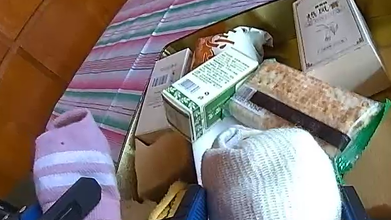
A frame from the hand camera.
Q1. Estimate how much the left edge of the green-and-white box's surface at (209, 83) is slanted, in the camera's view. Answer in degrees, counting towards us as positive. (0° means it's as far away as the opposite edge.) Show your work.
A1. Normal (right, down, forward): x=-0.12, y=-0.64, z=-0.76
Result: -7

